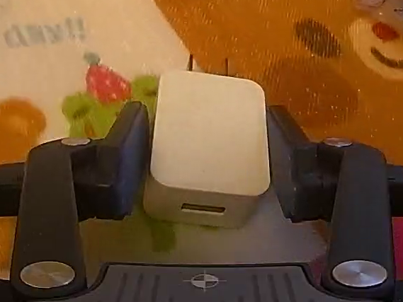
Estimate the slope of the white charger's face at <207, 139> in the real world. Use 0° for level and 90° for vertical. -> 10 degrees
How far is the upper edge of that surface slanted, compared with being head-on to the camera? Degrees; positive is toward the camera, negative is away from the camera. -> -29
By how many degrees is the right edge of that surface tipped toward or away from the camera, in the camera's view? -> away from the camera by 7 degrees
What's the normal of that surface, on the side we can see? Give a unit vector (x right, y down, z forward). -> [0.09, -0.46, -0.88]
